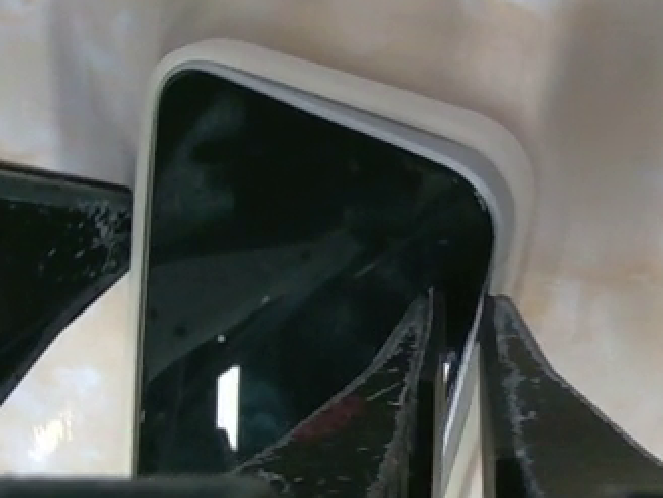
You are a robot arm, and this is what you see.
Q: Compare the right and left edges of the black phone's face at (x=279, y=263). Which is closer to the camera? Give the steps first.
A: Normal (right, down, forward): x=-0.39, y=0.32, z=-0.86
Result: Right
